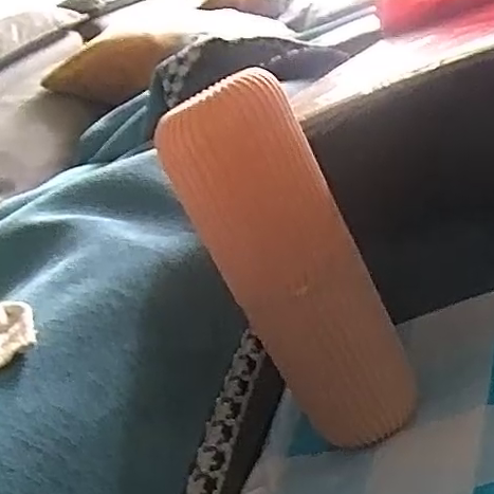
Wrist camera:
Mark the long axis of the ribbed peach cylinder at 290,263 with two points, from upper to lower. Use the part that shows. 203,91 and 385,436
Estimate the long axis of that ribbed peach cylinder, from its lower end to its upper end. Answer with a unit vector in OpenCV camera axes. [-0.49, -0.84, -0.25]
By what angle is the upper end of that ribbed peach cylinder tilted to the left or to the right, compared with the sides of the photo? 28° to the left
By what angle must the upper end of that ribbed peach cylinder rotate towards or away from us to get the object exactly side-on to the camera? turn it 18° away from us
